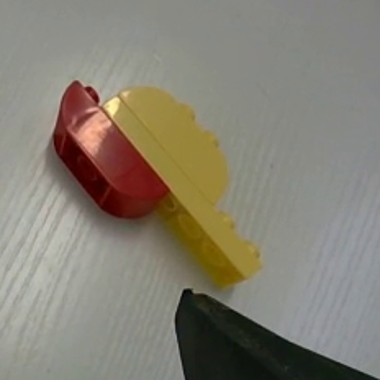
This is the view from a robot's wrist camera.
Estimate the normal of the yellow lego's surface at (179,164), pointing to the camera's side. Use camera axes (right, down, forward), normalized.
(0.38, -0.31, -0.87)

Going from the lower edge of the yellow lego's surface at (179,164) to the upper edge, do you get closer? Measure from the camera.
nope

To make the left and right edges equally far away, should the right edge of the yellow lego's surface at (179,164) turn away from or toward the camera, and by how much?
turn it toward the camera by 23°

